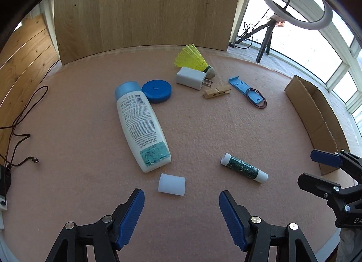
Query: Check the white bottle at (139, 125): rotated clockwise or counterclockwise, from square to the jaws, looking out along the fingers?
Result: Counterclockwise.
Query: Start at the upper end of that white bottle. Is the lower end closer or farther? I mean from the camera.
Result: Closer.
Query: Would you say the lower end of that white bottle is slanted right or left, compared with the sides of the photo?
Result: Right.
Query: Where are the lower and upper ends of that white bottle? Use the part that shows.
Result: (157, 168) and (124, 82)
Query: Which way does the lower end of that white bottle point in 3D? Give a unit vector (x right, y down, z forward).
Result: (0.43, 0.82, -0.37)
